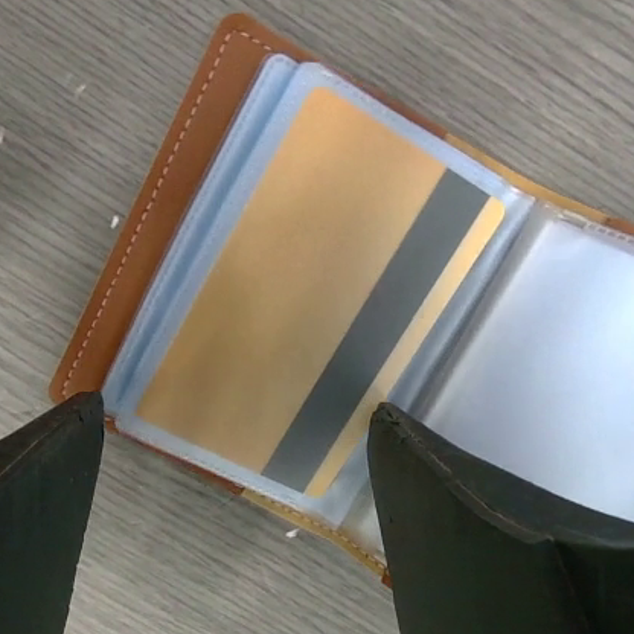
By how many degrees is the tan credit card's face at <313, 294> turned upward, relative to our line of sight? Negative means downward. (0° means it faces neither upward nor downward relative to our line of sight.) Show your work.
Normal (right, down, forward): (0.10, 0.15, -0.98)
Result: -7
